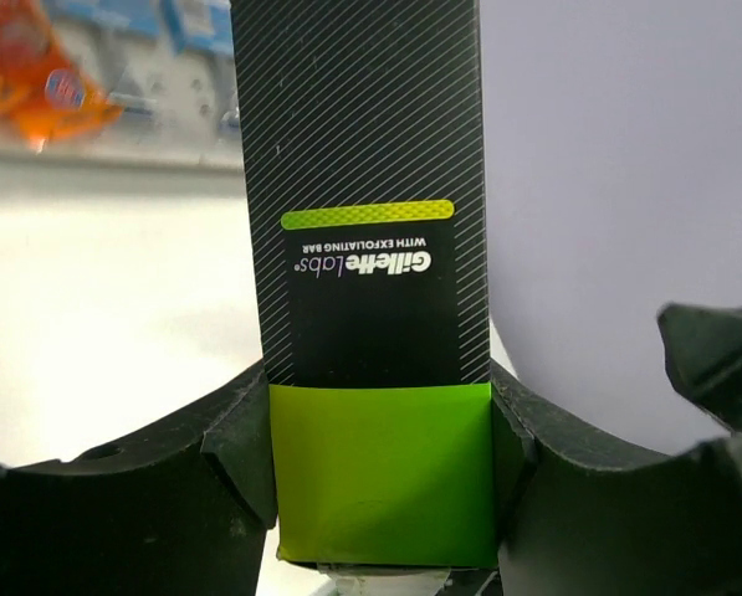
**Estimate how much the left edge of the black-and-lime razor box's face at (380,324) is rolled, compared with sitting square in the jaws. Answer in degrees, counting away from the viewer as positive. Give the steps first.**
Normal (right, down, forward): x=-0.18, y=0.05, z=-0.98
Line between the fingertips: x=1.00, y=-0.01, z=-0.07
Result: 7

